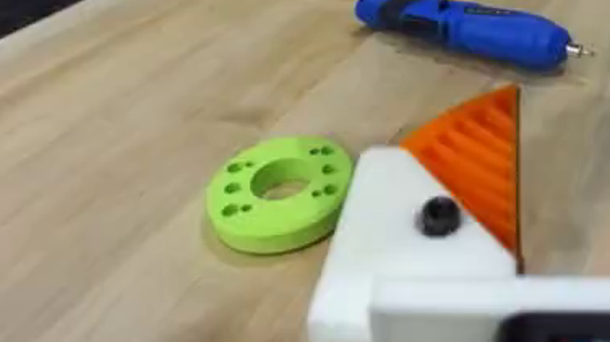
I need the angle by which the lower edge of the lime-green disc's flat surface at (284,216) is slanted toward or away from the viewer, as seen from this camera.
Toward by 44°

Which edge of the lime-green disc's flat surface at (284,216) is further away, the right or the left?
Left

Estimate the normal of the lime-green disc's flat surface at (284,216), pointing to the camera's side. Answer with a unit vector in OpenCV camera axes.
[-0.19, -0.73, -0.65]

